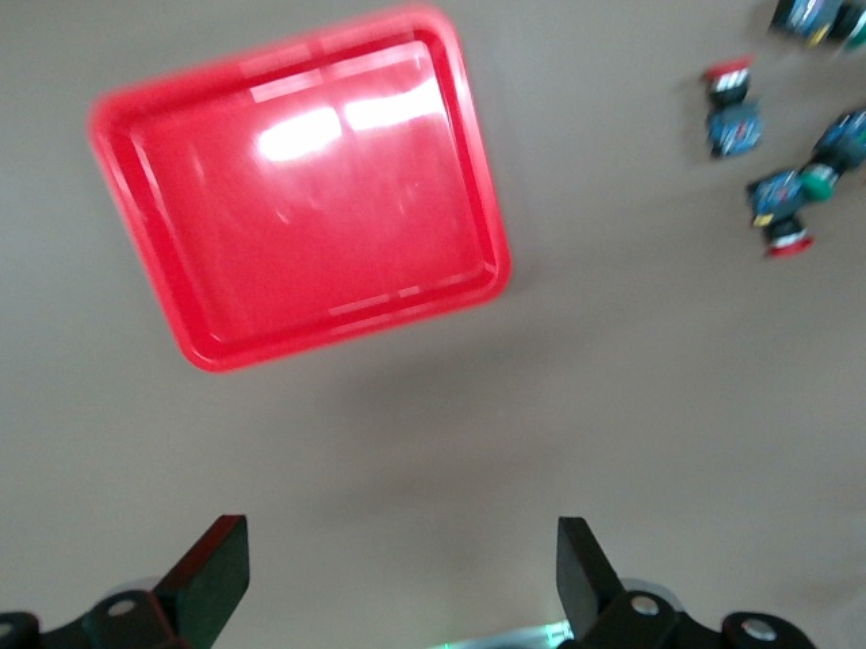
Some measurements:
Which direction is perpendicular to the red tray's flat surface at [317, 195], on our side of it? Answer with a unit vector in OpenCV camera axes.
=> x=0.02, y=0.26, z=-0.97
